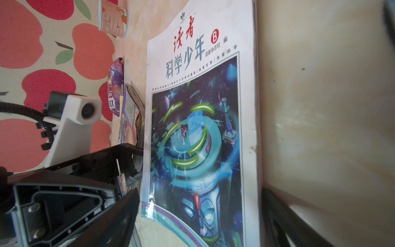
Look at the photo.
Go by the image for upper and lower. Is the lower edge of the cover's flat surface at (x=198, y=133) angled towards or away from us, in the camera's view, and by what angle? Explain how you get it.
Normal (right, down, forward): x=-0.74, y=-0.04, z=-0.67
Result: 0°
